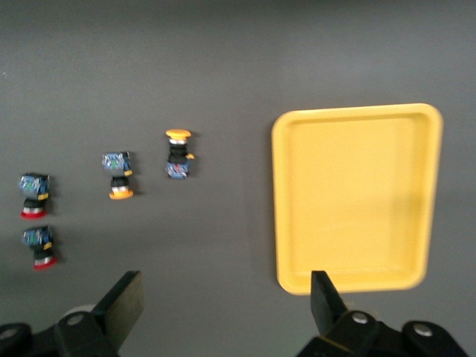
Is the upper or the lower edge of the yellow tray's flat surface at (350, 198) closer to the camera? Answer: upper
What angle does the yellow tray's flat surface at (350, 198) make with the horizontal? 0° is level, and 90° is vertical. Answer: 1 degree
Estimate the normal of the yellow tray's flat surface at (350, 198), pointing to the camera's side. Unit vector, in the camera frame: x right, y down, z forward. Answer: x=-0.02, y=0.27, z=-0.96
